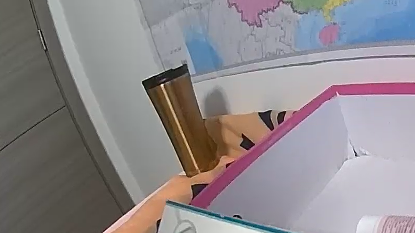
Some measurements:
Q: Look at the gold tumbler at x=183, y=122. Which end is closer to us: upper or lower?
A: The upper end.
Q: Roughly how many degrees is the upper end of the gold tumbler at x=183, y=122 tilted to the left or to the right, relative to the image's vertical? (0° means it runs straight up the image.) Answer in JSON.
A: {"direction": "left", "degrees": 23}
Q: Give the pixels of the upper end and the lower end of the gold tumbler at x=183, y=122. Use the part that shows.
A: x=163, y=71 and x=205, y=172
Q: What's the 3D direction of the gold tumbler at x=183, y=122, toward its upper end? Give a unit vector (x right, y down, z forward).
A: x=-0.36, y=-0.89, z=-0.26
